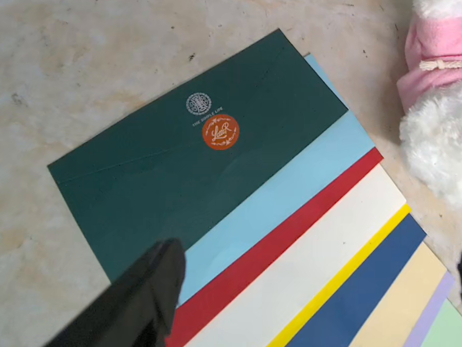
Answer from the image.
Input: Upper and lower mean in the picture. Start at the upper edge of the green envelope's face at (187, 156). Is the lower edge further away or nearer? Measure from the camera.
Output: Nearer
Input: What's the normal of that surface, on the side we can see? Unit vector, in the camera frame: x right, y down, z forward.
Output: [0.07, -0.18, -0.98]
